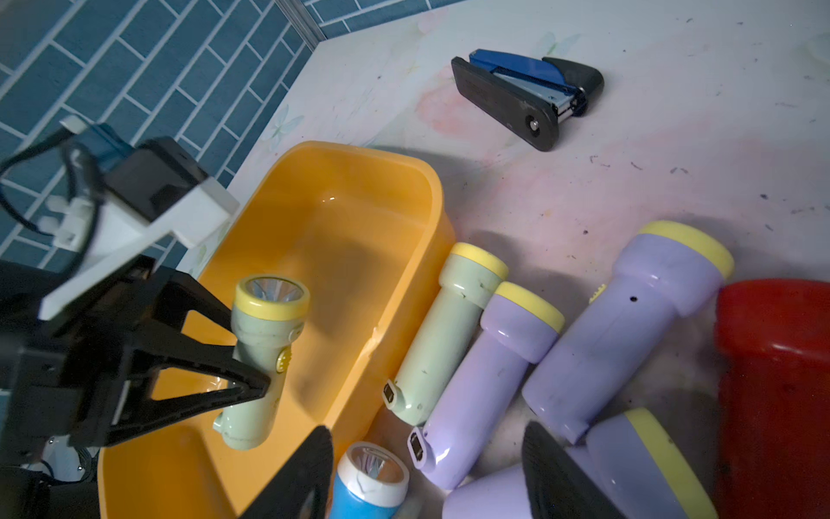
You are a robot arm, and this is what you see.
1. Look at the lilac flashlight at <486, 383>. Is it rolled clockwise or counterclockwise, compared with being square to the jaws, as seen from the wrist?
clockwise
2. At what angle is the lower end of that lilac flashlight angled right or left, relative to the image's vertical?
left by 29 deg
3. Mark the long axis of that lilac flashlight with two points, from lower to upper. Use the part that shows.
<430, 481> and <535, 294>
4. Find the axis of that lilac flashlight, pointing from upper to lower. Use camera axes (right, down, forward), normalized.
[-0.53, 0.85, -0.05]
